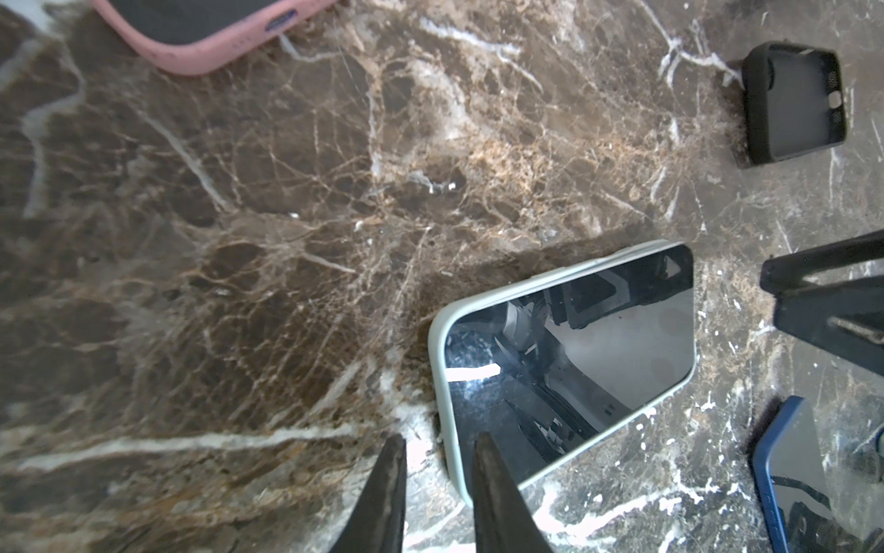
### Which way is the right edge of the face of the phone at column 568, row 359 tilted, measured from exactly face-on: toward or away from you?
Away

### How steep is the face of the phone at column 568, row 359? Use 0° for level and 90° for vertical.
2°

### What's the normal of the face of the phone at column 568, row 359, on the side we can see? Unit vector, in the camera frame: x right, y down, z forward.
[0.43, 0.02, -0.90]

